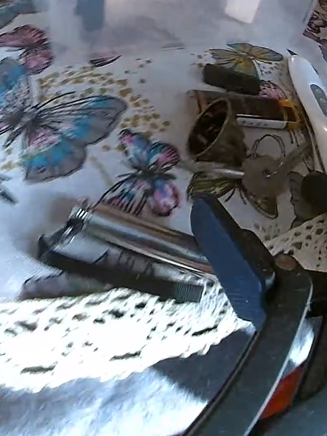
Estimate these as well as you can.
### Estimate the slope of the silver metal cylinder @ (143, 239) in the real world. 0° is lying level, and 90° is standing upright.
4 deg

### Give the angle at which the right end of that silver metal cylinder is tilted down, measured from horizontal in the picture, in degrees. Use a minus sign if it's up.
21

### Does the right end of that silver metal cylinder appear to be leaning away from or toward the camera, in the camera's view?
away from the camera

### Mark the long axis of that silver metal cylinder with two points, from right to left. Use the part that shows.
(216, 264) and (72, 209)

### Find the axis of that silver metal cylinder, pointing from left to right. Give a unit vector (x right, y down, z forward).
x=0.91, y=0.36, z=0.18

